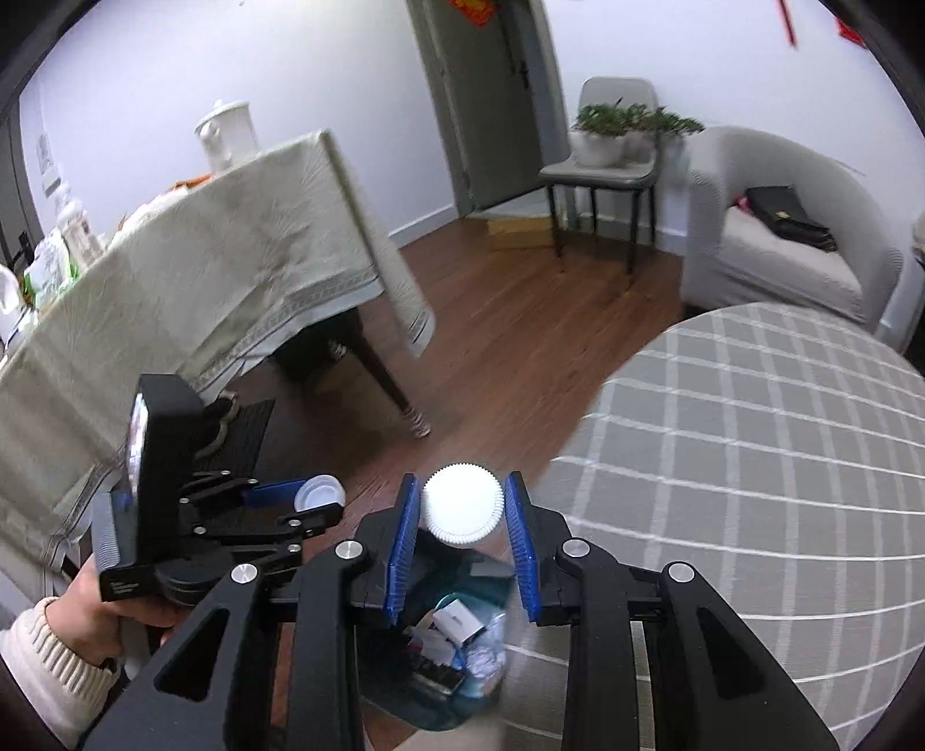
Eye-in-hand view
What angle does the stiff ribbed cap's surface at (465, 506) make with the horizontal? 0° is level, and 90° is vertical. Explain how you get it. Normal (right, down, forward): [-0.06, -0.59, -0.81]
Up: [-0.19, -0.73, -0.66]
Result: 14°
